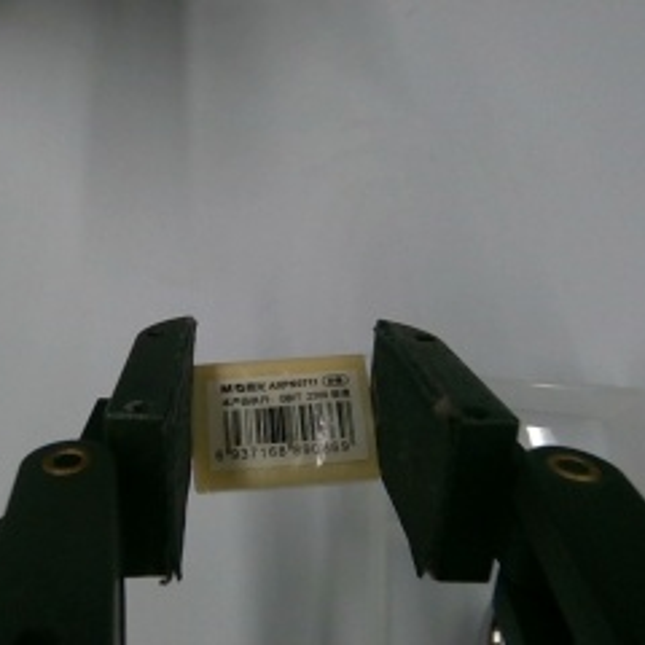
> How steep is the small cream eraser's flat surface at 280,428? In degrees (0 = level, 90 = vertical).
17°
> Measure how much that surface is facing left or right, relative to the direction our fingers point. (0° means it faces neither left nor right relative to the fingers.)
0°
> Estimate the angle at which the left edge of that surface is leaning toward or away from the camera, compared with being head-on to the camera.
6° toward the camera
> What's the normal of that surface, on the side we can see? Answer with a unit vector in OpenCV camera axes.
[0.17, -0.15, -0.97]
